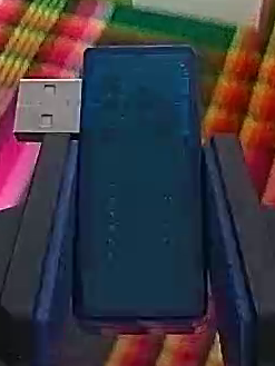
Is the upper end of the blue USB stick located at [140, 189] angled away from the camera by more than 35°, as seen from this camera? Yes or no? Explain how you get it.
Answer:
Ends: upper [140, 47]; lower [140, 331]
Axis, lower to upper (right, down, forward): (0.00, -0.94, 0.35)
Result: No.
